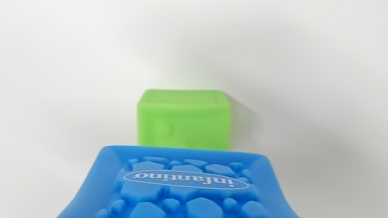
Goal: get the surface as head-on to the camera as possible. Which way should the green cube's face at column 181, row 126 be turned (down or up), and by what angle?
Turn it up by 14 degrees

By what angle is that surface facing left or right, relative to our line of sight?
0 degrees

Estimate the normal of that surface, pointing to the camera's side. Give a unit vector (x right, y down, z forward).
(0.03, 0.19, -0.98)

